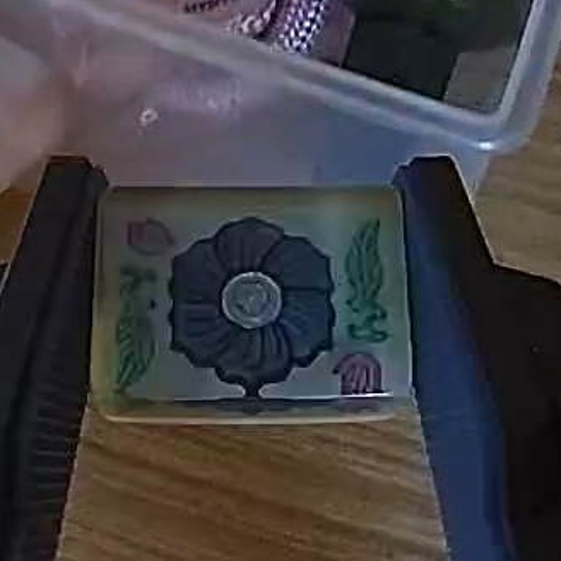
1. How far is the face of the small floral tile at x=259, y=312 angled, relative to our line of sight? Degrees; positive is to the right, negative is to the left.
-5
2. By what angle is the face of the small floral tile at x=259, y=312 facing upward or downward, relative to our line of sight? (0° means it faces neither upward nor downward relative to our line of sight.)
5 degrees up
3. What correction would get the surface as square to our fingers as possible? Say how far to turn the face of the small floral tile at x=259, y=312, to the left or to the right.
turn it 8 degrees right
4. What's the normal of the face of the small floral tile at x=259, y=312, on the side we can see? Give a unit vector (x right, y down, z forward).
(-0.06, -0.12, -0.99)
